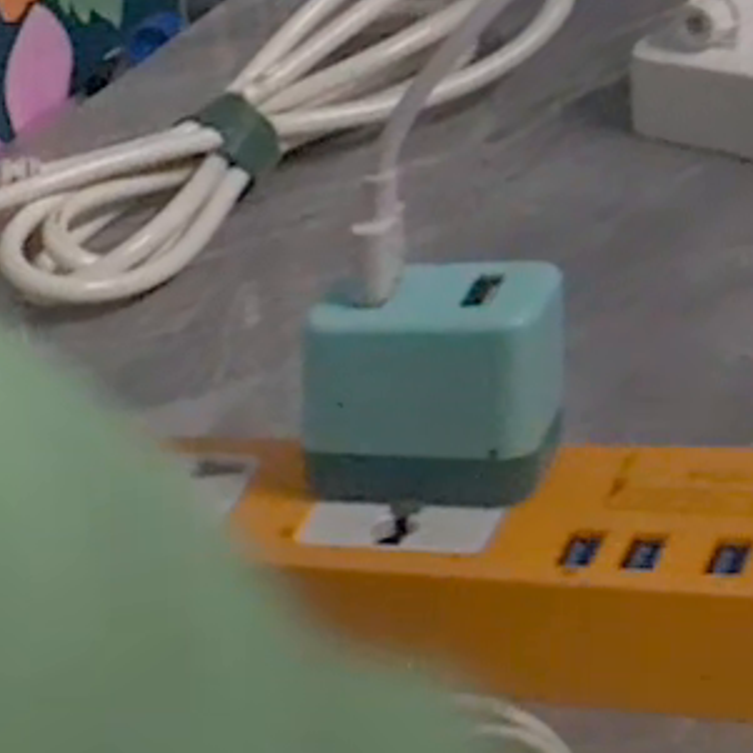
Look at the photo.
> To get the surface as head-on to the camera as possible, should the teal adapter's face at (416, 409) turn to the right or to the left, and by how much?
Turn it to the right by 18°
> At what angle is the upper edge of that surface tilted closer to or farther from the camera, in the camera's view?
Closer to the camera by 30°
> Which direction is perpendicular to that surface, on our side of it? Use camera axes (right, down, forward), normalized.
[-0.28, 0.47, -0.84]
